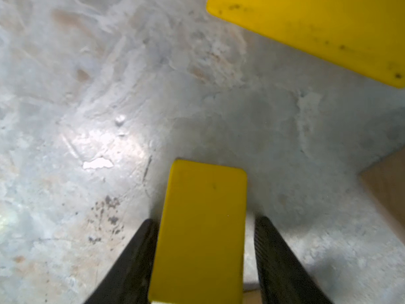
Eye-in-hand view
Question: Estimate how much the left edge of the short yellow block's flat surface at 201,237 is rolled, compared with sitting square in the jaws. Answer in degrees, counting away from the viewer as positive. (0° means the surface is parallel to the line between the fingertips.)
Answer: -2

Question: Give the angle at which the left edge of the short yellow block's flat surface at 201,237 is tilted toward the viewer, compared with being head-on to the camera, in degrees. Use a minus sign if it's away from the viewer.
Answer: 2

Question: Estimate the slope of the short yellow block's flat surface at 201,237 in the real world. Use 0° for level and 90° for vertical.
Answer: 39 deg

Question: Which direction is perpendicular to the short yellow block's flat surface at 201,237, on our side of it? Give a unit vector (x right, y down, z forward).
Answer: (0.04, -0.14, -0.99)

